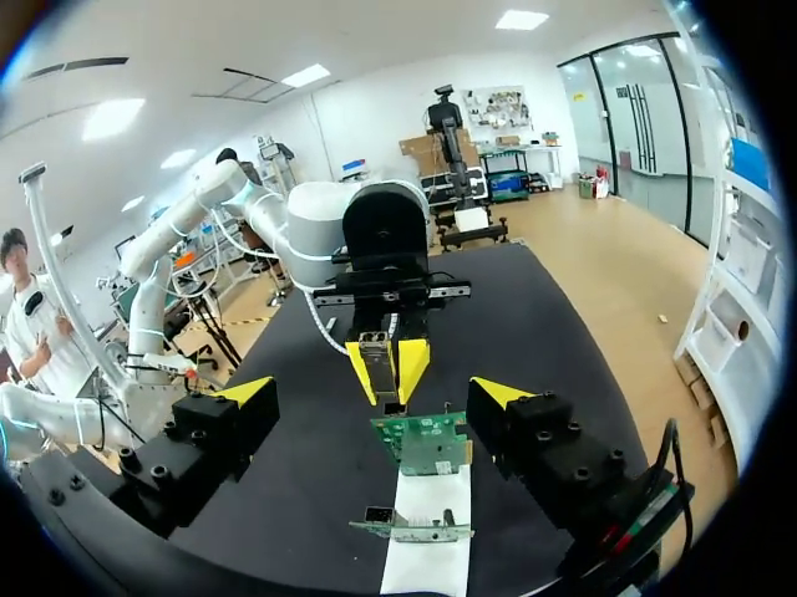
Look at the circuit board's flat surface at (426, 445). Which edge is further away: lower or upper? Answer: Lower.
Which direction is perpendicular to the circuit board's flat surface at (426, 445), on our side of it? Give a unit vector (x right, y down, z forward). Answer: x=-0.05, y=0.53, z=-0.84
